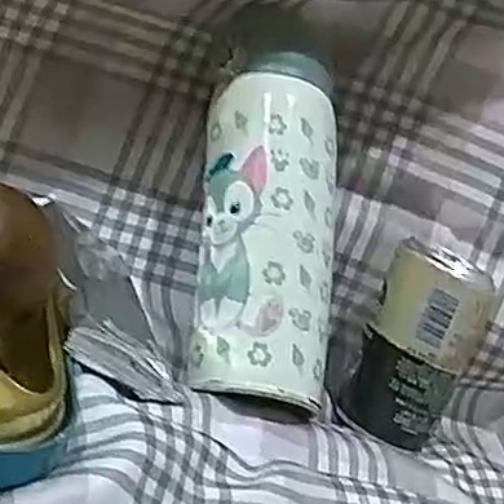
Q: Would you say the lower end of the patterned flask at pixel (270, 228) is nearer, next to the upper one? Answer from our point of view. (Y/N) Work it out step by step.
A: Ends: lower (256, 409); upper (272, 48)
Axis, upper to lower (right, down, forward): [-0.08, 0.95, -0.31]
Result: Y
